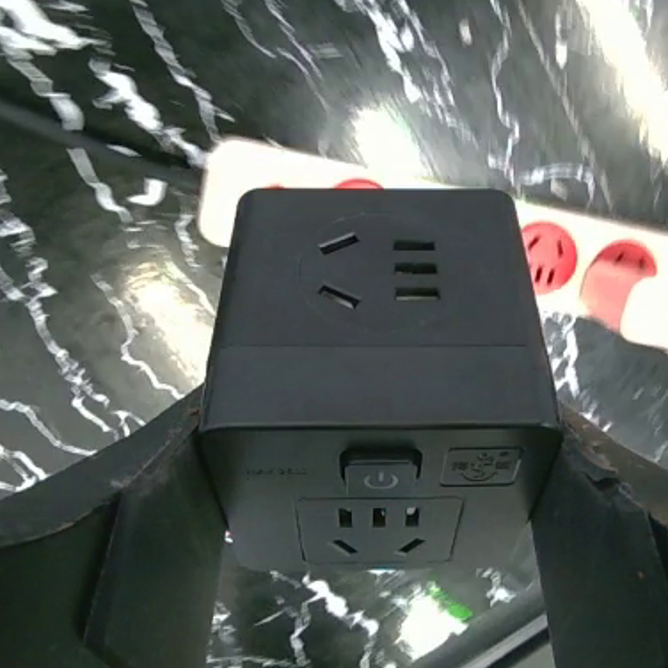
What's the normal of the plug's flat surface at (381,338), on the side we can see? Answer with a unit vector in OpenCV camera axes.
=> [-0.04, -0.61, -0.79]
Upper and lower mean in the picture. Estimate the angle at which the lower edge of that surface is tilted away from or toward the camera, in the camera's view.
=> Toward by 37°
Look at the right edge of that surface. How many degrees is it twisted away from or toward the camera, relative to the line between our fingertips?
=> Away by 1°
